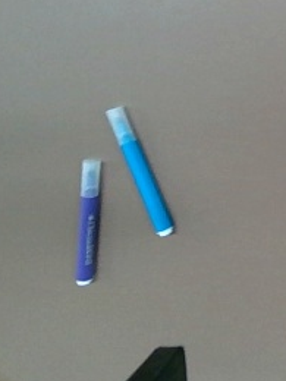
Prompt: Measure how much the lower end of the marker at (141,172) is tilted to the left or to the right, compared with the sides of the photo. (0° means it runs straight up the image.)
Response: Right by 23°.

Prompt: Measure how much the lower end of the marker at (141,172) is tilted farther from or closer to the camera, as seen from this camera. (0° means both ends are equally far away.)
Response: Farther by 4°.

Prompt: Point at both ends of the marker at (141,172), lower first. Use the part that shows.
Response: (167,235) and (114,108)

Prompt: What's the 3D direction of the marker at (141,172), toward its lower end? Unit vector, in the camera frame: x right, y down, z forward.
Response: [0.37, 0.93, 0.10]

